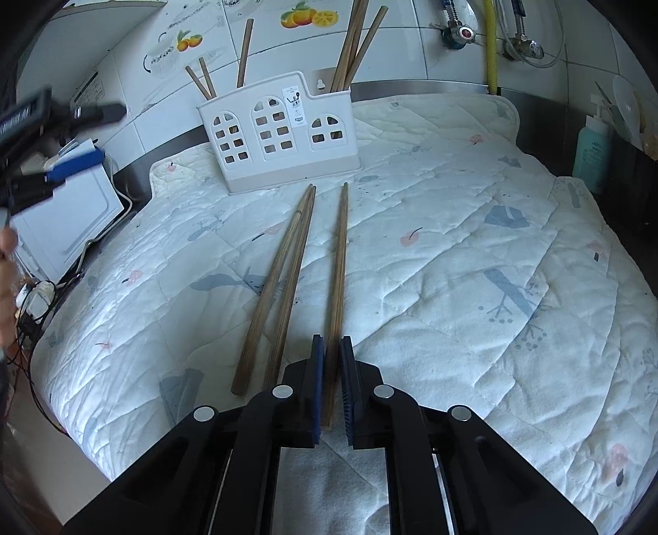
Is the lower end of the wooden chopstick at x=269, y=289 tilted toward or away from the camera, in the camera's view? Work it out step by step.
Ends: lower x=236, y=395; upper x=309, y=185
Axis, upper to lower (right, down, forward): x=-0.11, y=0.68, z=-0.73
Result: toward the camera
